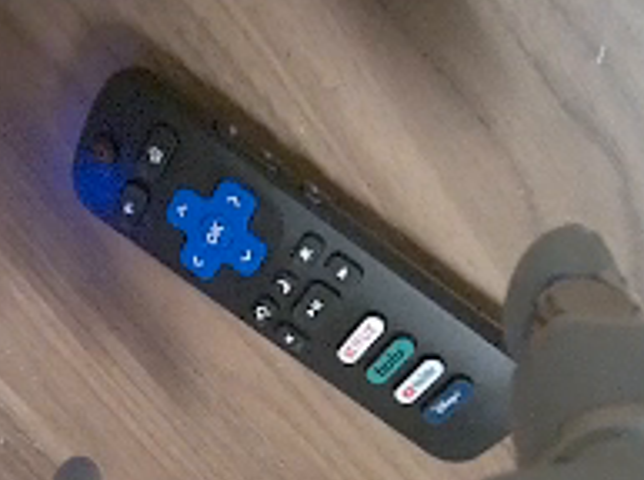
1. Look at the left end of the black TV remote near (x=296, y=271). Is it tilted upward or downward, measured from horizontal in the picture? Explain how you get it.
Ends: left (x=91, y=108); right (x=504, y=436)
Result: Upward
